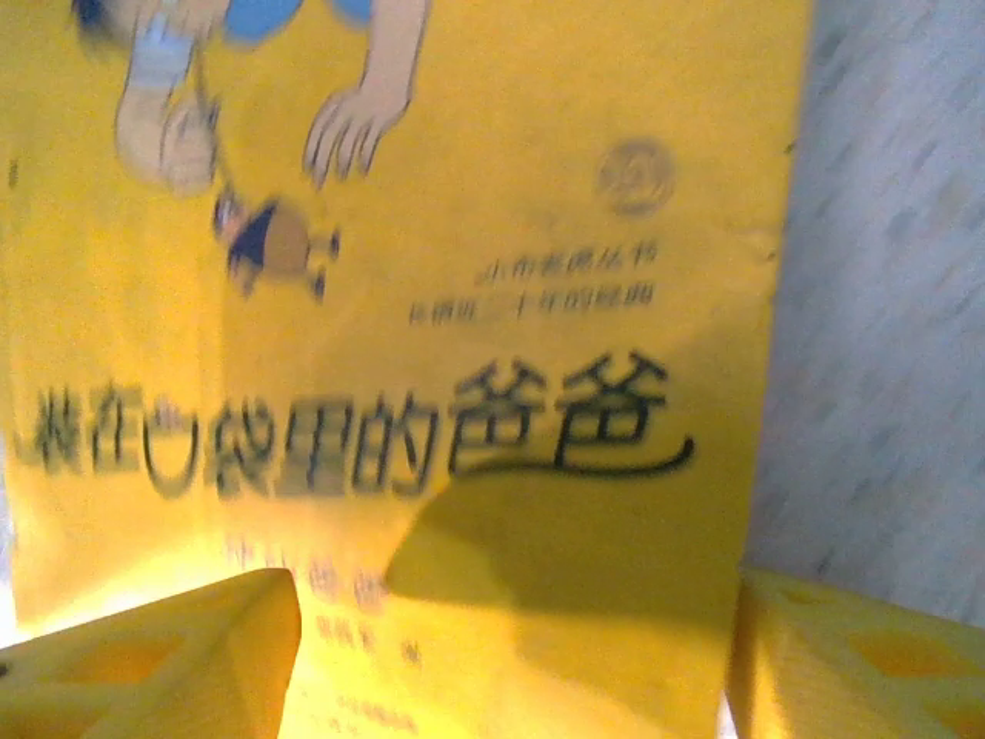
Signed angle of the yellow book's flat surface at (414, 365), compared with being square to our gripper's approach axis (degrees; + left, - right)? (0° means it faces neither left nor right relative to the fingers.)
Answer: 20
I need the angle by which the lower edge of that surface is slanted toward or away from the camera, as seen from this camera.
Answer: Away from the camera by 5 degrees.
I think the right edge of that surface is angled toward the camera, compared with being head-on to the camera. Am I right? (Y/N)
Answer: Y
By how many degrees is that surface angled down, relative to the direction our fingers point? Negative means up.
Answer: -21
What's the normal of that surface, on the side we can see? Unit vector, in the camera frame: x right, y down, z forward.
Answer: [-0.34, 0.08, -0.94]
